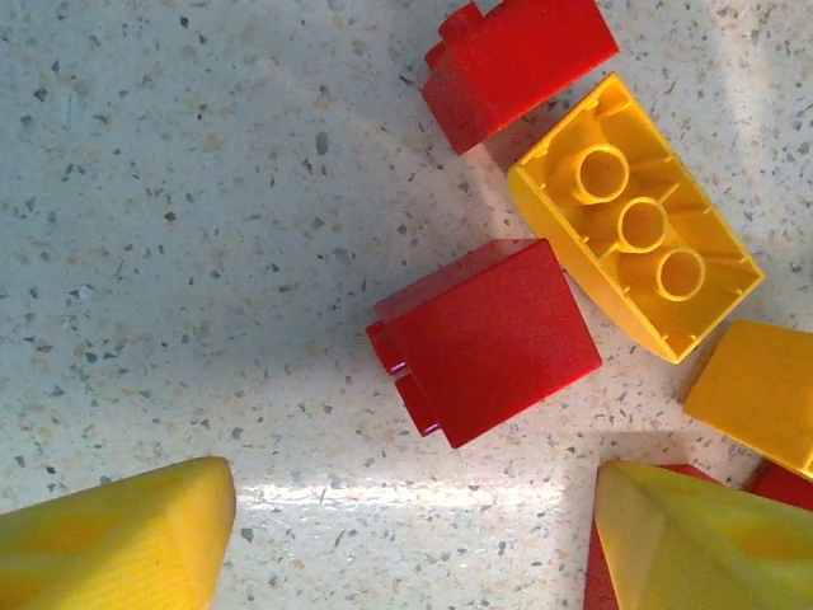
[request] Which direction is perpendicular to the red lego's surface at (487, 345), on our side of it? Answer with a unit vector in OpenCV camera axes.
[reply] x=0.07, y=0.17, z=-0.98
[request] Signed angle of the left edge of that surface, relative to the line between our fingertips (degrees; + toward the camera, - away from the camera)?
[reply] 5
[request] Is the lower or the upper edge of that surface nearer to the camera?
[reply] The upper edge.
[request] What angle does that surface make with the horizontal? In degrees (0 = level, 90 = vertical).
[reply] 6°.
